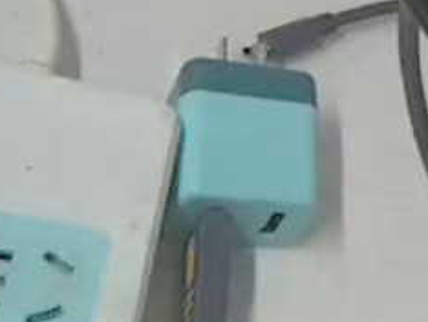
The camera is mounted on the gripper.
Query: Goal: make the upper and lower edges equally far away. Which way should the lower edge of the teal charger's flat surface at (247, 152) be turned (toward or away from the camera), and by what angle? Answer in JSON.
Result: {"turn": "away", "degrees": 30}
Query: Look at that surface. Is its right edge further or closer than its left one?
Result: Further.
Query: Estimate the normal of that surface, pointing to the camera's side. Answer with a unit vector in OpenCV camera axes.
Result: [0.28, -0.47, -0.84]
